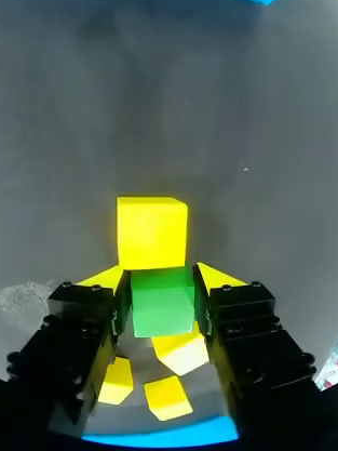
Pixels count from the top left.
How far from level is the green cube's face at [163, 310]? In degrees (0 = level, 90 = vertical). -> 4°
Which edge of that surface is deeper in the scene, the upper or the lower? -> the lower edge
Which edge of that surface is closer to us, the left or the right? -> the left edge
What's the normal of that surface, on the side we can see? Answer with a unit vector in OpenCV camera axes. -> [0.17, 0.19, -0.97]
